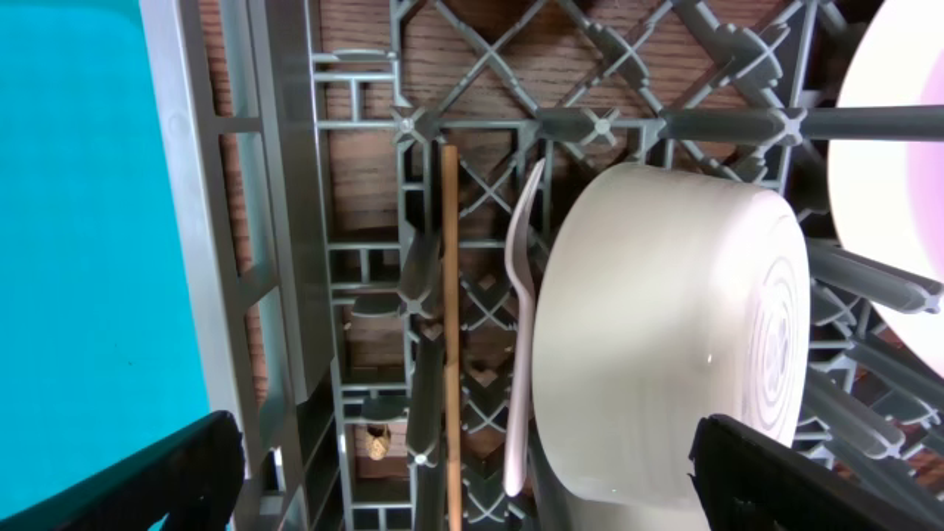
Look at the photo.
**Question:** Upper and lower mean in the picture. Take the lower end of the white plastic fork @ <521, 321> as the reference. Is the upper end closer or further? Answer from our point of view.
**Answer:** closer

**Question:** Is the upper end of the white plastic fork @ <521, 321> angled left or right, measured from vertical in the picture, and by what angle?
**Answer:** right by 1 degree

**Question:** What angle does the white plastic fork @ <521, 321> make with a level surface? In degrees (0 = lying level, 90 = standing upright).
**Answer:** 4 degrees

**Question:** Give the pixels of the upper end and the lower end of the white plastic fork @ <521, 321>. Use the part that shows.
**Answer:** <522, 159> and <519, 495>

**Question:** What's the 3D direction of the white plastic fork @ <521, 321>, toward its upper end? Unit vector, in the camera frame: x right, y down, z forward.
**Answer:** x=-0.01, y=-0.97, z=-0.23

